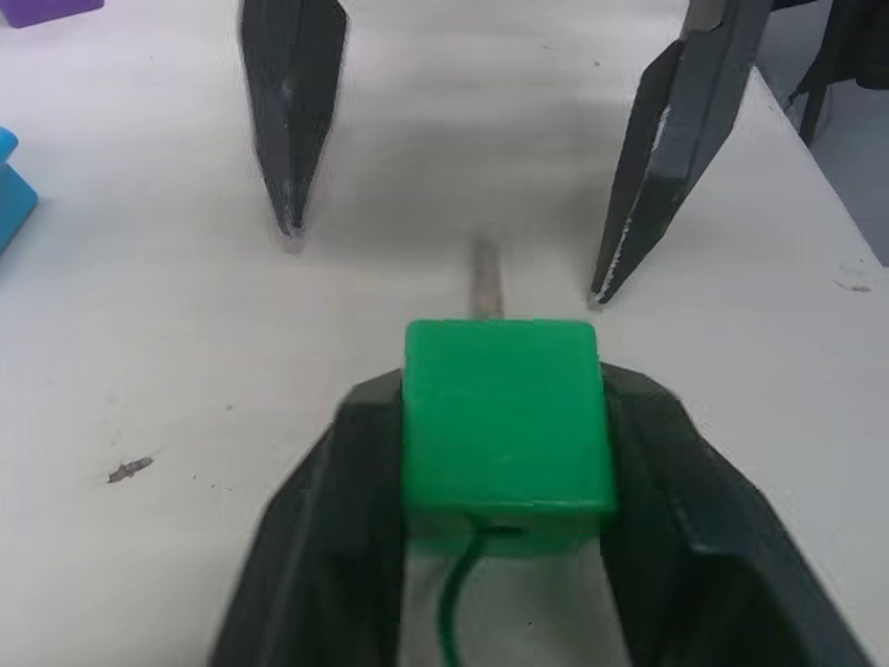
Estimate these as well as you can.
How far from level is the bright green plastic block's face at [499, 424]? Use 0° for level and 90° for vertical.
6 degrees
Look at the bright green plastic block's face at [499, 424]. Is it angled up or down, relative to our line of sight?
up
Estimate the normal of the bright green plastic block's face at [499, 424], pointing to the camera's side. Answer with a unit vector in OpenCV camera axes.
[-0.05, -0.49, -0.87]
